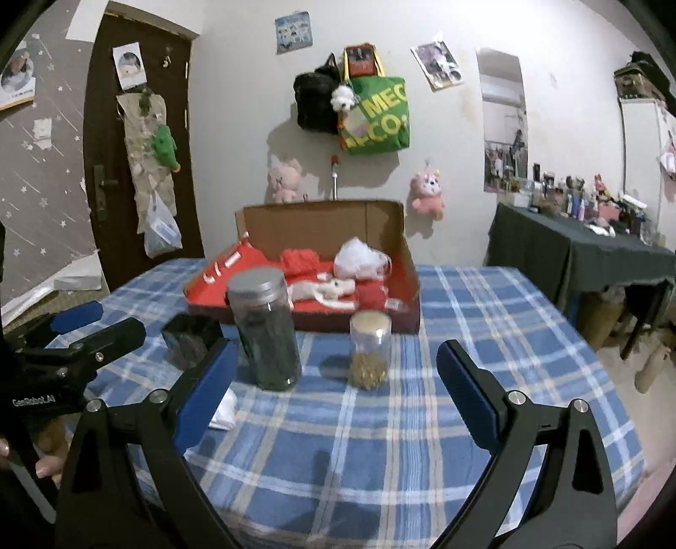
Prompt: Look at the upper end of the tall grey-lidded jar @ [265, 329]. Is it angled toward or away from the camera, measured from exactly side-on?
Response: toward the camera

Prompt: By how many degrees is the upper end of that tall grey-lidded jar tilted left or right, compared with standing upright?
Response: right by 1°

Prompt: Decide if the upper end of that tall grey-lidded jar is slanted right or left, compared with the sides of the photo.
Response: left

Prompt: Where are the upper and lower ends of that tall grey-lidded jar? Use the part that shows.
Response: [253, 266] and [281, 392]

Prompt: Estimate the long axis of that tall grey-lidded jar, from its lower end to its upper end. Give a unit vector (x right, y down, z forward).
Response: [-0.05, -0.93, -0.37]

